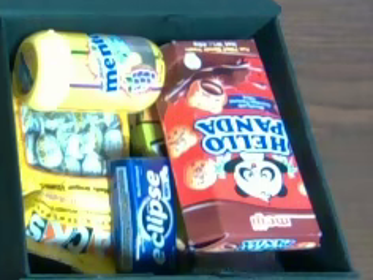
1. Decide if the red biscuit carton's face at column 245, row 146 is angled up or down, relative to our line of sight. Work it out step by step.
Normal (right, down, forward): (0.47, -0.40, -0.79)
Result: up
